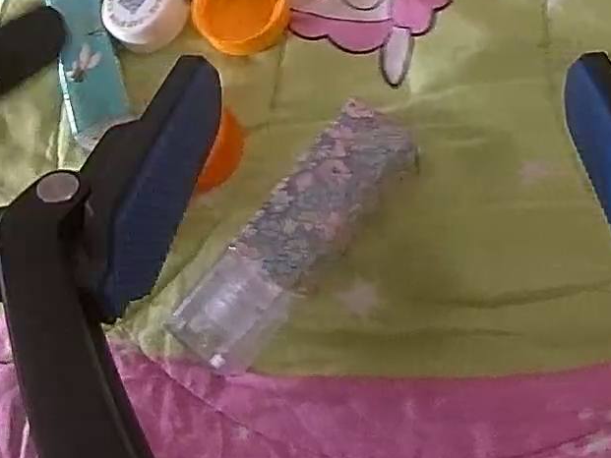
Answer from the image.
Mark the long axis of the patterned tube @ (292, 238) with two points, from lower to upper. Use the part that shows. (191, 353) and (390, 117)
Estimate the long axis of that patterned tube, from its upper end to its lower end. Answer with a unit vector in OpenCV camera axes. x=-0.62, y=0.78, z=0.08
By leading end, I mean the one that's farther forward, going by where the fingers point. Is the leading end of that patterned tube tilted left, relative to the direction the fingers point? no
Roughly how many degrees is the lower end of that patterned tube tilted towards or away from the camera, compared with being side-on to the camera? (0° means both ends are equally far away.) 7° away
